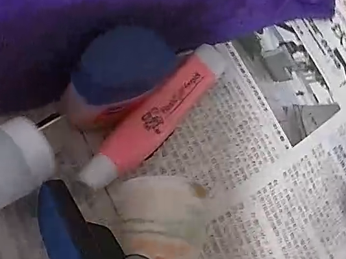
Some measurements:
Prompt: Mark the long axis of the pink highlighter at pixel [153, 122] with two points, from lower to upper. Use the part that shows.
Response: [85, 186] and [216, 53]

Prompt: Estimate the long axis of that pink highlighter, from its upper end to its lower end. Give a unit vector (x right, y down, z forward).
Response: x=-0.55, y=0.57, z=-0.60

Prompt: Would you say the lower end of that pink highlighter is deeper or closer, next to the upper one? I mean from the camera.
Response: Closer

